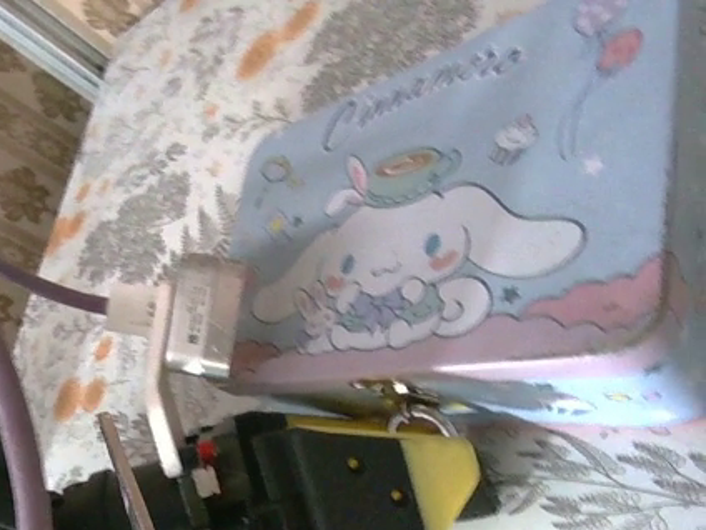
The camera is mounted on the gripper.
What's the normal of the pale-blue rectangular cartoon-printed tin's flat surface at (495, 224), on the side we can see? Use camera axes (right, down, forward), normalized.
[-0.57, -0.44, -0.69]
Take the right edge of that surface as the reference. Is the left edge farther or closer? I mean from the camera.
Farther
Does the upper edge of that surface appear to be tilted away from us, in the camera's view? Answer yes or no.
Yes
